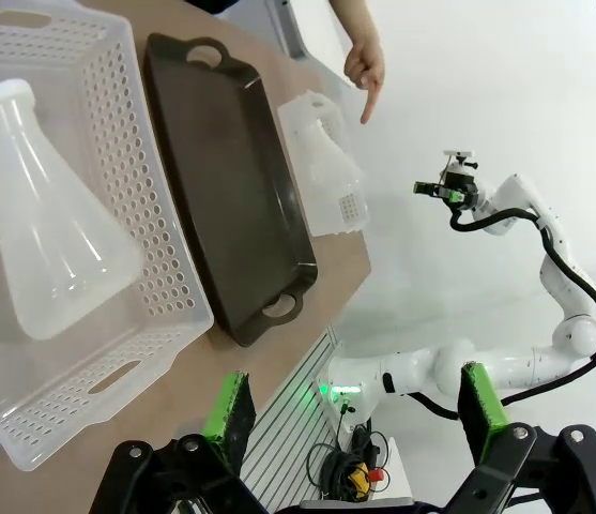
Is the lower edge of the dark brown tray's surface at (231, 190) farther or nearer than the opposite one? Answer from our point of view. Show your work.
Normal (right, down, forward): (0.88, -0.22, -0.43)
Result: nearer
